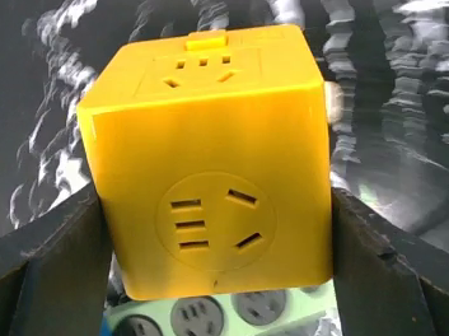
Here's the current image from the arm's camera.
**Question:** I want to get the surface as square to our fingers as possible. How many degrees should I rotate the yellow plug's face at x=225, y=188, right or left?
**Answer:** 0°.

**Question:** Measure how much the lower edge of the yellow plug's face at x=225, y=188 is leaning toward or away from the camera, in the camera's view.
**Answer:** 26° away from the camera.

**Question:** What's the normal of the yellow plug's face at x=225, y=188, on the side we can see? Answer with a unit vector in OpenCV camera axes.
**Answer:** (-0.01, 0.39, -0.92)

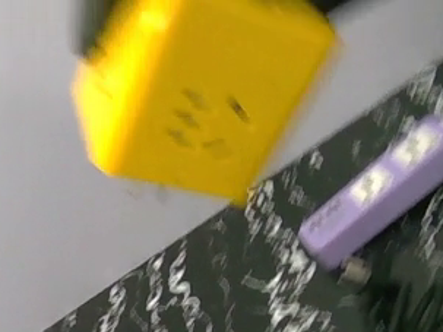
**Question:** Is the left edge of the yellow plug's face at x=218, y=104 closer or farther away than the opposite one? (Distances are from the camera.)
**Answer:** Closer.

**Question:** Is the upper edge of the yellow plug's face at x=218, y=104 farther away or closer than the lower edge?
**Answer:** Closer.

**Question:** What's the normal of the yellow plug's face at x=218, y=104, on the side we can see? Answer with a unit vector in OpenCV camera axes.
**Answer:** (0.26, 0.52, -0.81)

